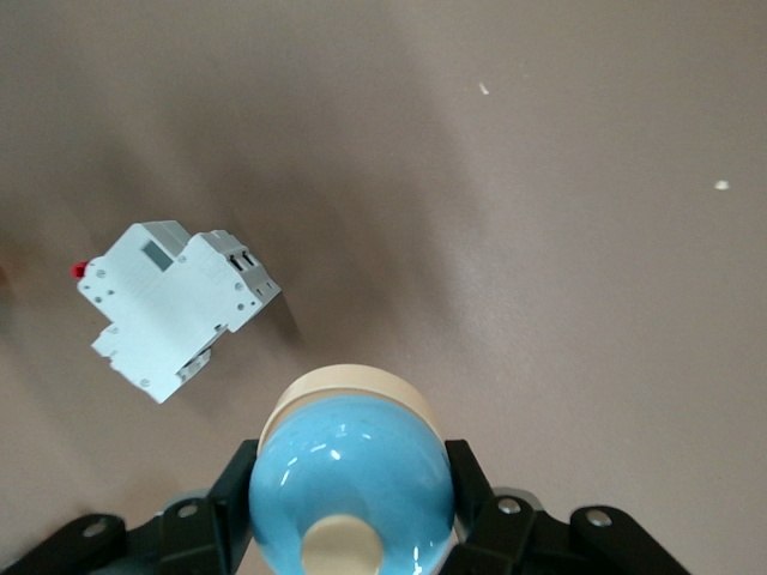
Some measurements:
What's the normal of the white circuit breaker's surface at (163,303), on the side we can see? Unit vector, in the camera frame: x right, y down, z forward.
x=-0.03, y=0.17, z=-0.98
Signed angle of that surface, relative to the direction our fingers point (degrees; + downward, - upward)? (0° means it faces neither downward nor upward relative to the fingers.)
4
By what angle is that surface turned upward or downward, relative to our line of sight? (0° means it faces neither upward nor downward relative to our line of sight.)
downward by 13°
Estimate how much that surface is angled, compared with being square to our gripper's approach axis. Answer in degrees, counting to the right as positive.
-2
